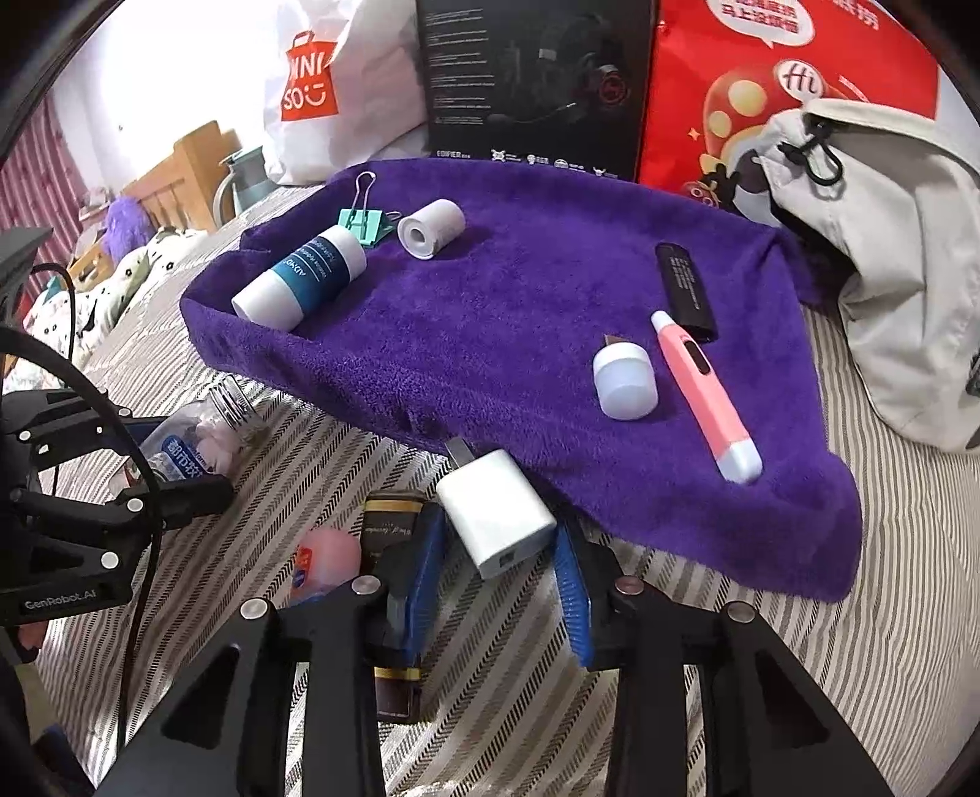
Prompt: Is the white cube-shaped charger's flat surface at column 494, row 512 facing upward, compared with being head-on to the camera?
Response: Yep.

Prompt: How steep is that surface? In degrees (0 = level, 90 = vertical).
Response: 2 degrees.

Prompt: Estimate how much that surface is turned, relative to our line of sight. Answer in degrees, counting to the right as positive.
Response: -7

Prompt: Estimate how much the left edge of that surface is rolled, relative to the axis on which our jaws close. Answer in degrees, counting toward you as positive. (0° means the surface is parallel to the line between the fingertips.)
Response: -6

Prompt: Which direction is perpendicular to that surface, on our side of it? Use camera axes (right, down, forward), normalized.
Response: (-0.12, -0.59, -0.80)

